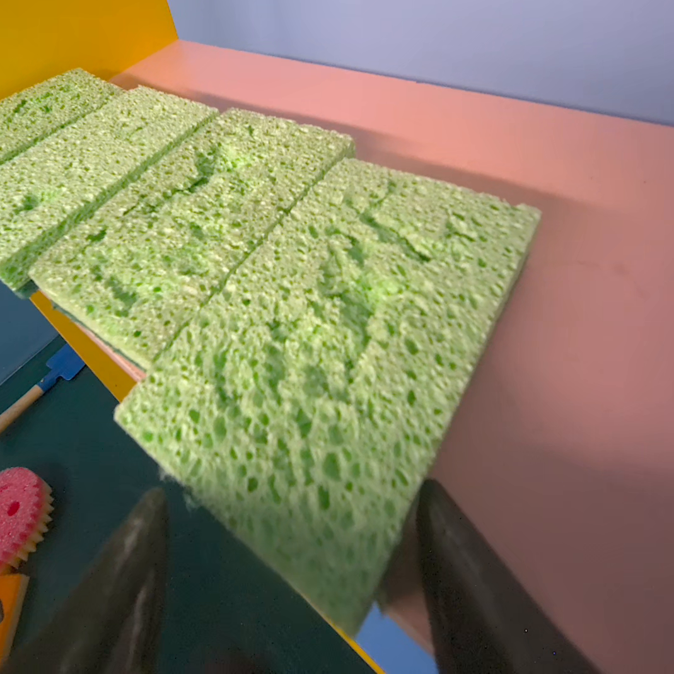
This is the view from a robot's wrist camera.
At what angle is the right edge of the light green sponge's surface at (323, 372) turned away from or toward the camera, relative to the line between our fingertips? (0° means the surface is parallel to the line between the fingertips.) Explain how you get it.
Normal (right, down, forward): x=-0.03, y=-0.54, z=-0.84
Line between the fingertips: x=0.99, y=-0.01, z=0.13
Result: Toward the camera by 7 degrees.
